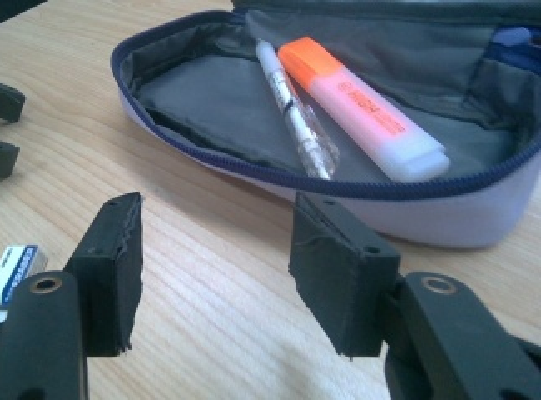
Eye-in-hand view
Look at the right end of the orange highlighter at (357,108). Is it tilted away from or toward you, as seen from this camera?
Toward.
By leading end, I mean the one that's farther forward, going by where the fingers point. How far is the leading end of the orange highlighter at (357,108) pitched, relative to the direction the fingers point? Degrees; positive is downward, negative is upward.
-30
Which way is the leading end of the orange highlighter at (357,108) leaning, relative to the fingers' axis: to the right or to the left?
Left.
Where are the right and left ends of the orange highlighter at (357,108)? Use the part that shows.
(435,179) and (284,43)
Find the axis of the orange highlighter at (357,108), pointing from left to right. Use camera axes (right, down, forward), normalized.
[0.44, 0.71, -0.55]
